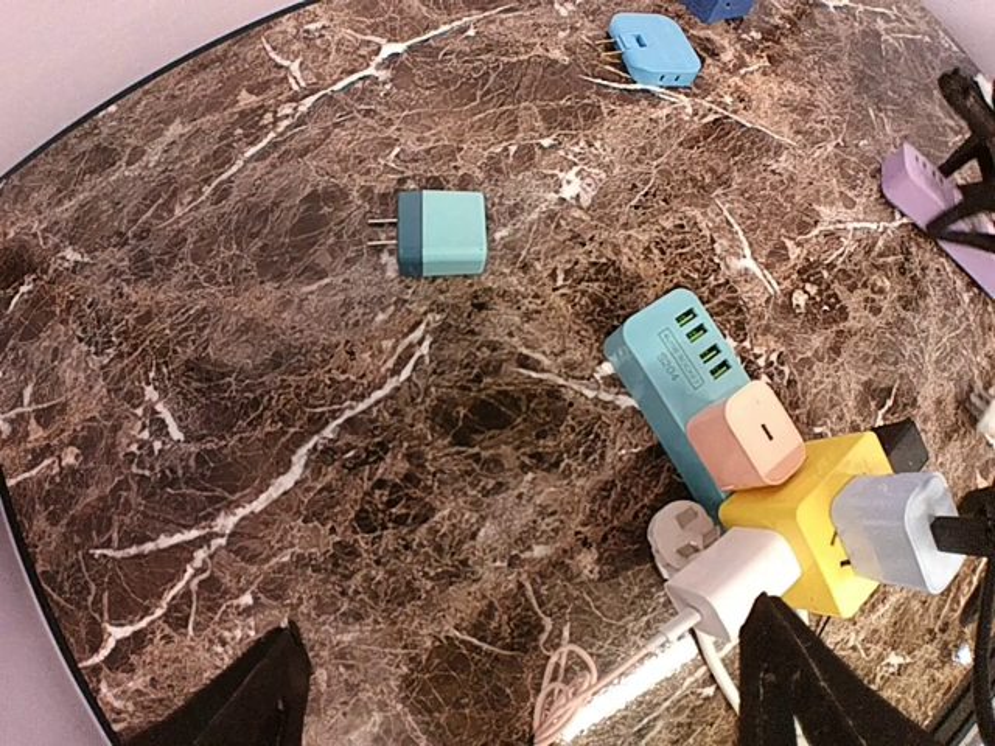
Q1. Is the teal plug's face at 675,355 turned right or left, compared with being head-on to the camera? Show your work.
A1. Normal (right, down, forward): (0.10, -0.24, -0.97)
Result: right

